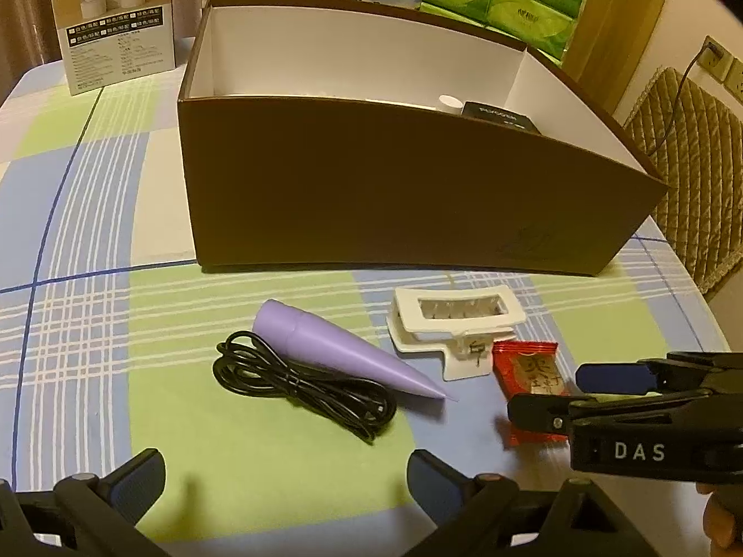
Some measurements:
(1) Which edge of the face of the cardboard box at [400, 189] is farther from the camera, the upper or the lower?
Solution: The lower edge.
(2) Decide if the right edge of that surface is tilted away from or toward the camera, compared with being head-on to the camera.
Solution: Away from the camera.
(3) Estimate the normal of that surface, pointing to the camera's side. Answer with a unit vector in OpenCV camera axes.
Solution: (0.20, 0.79, -0.58)
